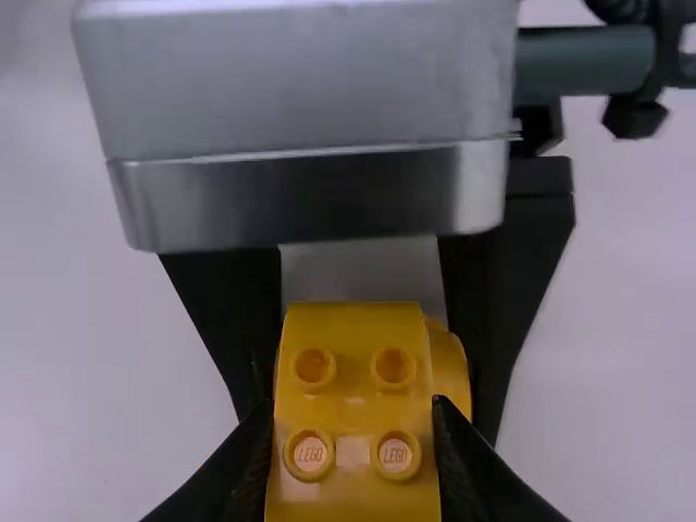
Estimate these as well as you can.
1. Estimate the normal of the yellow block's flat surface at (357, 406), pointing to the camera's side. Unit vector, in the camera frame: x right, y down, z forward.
x=-0.02, y=-0.56, z=-0.83
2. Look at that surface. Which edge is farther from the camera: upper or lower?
Upper
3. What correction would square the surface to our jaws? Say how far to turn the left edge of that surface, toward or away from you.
0 degrees
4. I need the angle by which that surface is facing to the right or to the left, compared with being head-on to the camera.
0 degrees
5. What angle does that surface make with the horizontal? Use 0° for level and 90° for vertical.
1 degree
